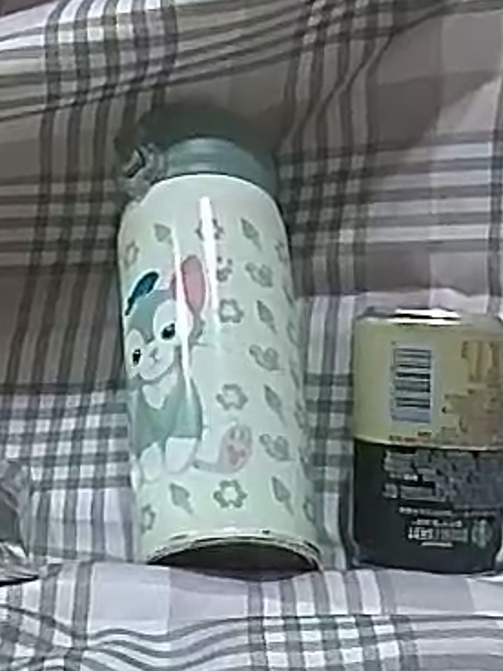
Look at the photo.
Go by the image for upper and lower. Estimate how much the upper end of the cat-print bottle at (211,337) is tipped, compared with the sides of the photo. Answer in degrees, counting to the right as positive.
-5

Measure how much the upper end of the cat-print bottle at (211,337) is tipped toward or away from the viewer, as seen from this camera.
32 degrees away.

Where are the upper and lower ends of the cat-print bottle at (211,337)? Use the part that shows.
(190,106) and (228,570)

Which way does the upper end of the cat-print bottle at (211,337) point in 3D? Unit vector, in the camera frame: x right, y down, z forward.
x=-0.07, y=-0.86, z=0.51

